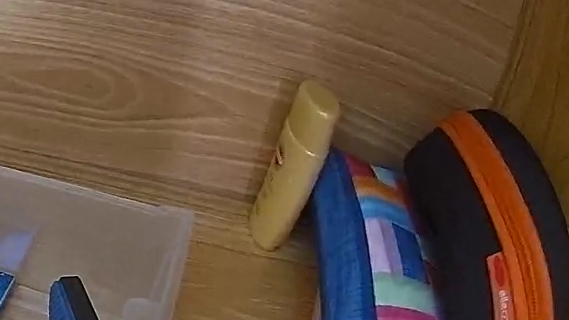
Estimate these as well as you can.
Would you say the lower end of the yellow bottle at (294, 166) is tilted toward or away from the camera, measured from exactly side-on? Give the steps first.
Ends: lower (261, 247); upper (321, 84)
Axis, upper to lower (right, down, forward): x=-0.31, y=0.80, z=0.51
Result: away

